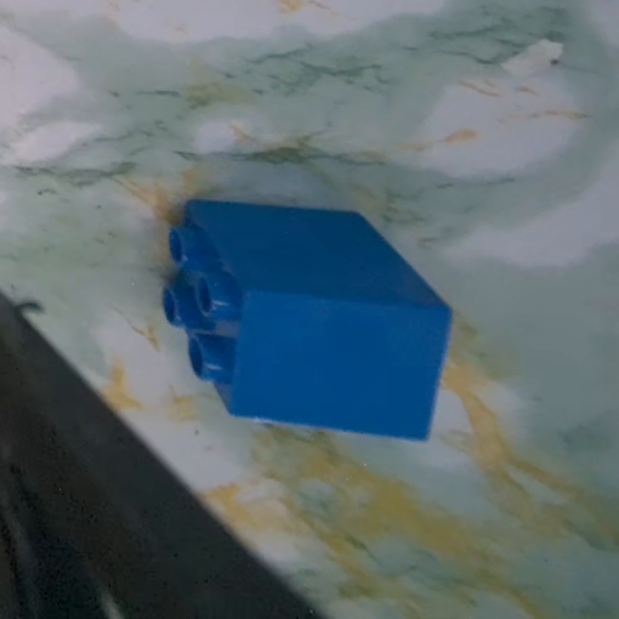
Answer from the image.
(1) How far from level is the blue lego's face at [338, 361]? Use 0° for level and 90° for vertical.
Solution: 1 degree
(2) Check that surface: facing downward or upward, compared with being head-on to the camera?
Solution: downward
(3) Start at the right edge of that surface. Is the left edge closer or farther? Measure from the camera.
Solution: closer
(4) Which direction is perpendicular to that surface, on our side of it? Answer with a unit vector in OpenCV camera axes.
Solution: x=0.36, y=0.58, z=-0.73
